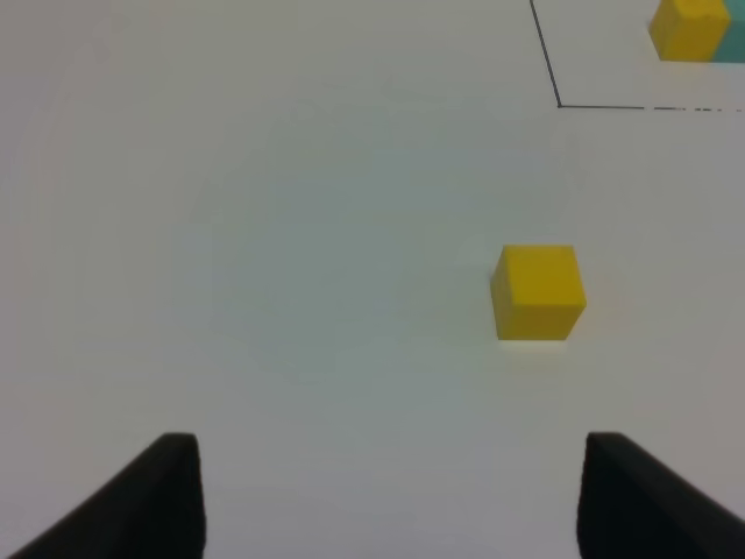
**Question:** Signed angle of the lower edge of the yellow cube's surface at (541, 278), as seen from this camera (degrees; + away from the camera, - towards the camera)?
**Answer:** -36

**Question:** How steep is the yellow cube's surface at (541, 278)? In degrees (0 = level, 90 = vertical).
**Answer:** 4 degrees

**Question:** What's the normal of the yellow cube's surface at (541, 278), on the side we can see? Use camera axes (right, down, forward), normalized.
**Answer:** [0.02, -0.57, -0.82]

